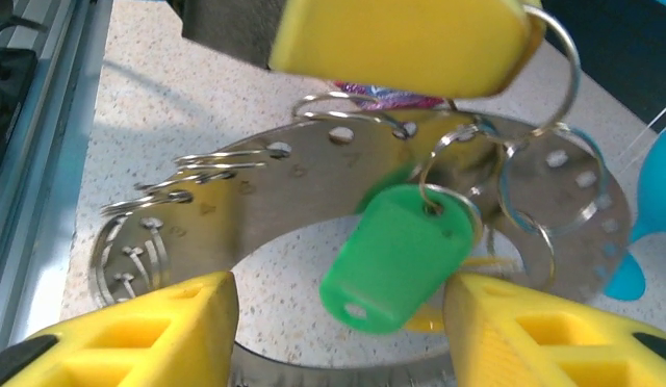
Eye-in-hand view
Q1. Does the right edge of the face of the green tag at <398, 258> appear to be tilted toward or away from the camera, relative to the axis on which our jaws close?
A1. Toward

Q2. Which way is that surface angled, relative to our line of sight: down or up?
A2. Down

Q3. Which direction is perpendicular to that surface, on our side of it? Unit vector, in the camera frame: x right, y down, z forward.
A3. [-0.23, 0.38, -0.89]

